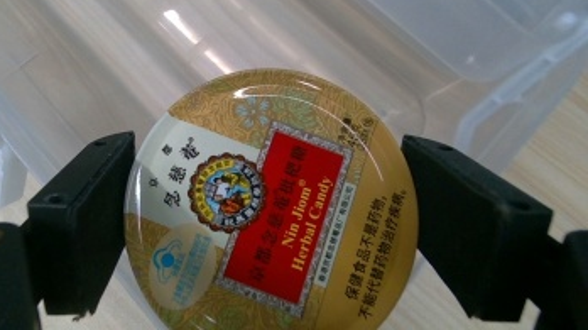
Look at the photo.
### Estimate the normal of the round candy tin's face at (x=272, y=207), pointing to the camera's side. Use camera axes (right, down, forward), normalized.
(0.19, -0.08, -0.98)

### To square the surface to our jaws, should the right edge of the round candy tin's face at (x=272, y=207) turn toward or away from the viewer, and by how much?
turn it toward the viewer by 1 degree

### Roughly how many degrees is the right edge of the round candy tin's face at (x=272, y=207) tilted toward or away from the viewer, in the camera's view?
away from the viewer by 8 degrees

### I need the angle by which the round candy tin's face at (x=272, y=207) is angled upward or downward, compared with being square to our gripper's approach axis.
upward by 28 degrees

